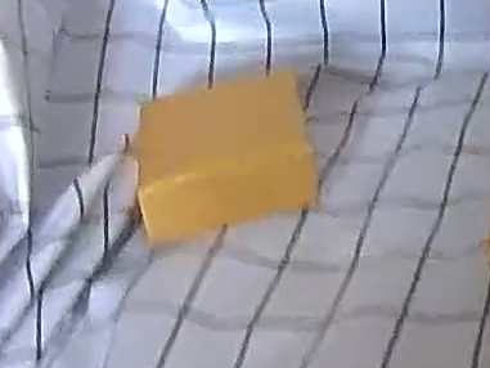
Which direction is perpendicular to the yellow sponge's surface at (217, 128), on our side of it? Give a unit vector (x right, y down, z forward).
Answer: (-0.17, -0.81, -0.56)
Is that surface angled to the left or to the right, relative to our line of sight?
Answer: to the left
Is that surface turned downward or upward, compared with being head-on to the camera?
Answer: upward
